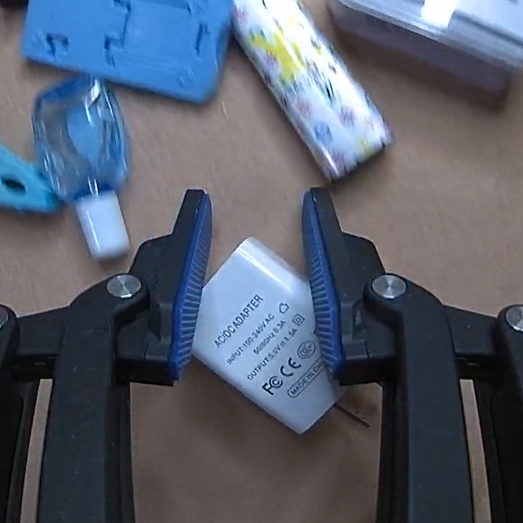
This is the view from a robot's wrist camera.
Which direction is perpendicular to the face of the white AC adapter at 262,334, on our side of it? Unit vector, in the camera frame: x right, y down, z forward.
[-0.17, -0.13, -0.98]
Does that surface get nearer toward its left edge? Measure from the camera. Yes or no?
no
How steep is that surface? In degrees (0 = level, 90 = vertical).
14°
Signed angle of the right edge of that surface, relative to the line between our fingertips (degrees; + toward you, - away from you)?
10
